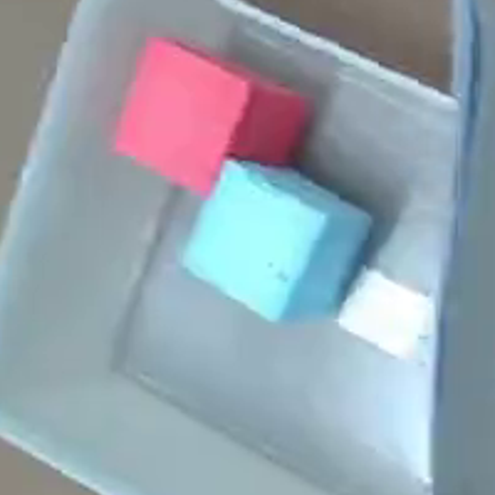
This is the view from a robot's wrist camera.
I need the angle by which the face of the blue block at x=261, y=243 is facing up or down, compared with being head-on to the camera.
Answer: down by 1°
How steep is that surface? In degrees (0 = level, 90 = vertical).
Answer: 1°
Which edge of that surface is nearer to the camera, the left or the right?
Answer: right
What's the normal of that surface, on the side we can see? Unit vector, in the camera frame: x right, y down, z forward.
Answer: [-0.50, 0.01, -0.87]
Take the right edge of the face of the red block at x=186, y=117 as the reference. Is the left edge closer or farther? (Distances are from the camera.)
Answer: farther
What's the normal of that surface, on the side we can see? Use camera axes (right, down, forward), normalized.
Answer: [-0.51, 0.03, -0.86]
